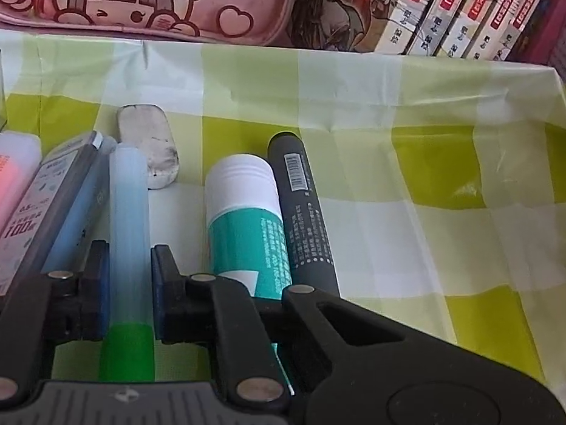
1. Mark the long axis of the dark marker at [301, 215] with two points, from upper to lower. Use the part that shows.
[282, 131] and [316, 300]
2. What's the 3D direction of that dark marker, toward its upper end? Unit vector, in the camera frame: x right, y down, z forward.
[-0.14, -0.76, 0.64]
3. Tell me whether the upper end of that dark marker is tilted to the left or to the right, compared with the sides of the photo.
To the left
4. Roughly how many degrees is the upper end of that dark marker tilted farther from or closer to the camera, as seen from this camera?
40 deg farther from the camera
